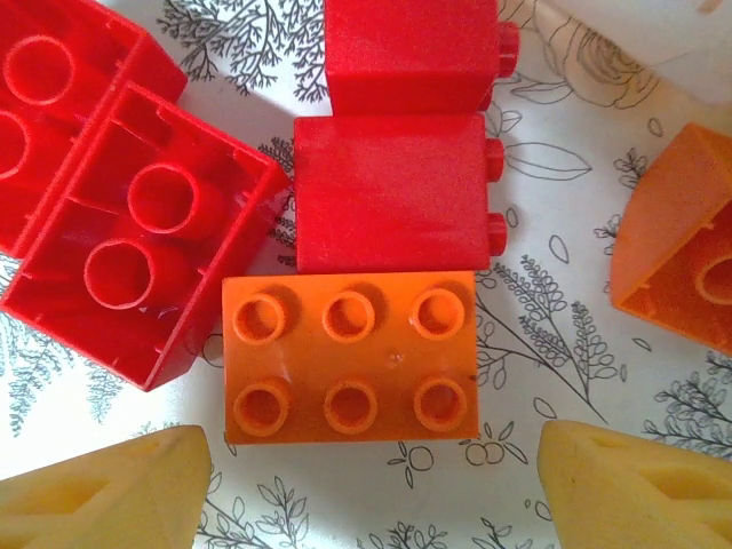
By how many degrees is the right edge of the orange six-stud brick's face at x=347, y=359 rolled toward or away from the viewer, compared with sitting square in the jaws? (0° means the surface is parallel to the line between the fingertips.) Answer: 1° away.
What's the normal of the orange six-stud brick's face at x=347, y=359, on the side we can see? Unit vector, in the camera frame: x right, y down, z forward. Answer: (0.01, -0.04, -1.00)
